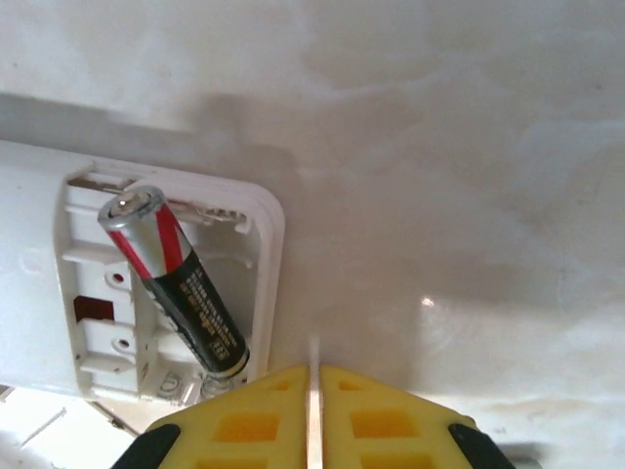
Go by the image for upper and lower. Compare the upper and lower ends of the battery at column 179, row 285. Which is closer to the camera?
Upper.
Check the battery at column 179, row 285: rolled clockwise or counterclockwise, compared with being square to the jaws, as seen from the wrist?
CCW.
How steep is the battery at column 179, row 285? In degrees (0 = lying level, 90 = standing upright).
10°.
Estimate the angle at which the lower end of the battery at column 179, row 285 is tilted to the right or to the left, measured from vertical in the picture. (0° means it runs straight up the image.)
33° right.
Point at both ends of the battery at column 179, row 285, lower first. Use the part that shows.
column 237, row 373 and column 120, row 194
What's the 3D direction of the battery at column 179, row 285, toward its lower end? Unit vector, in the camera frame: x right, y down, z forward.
[0.30, 0.80, 0.51]
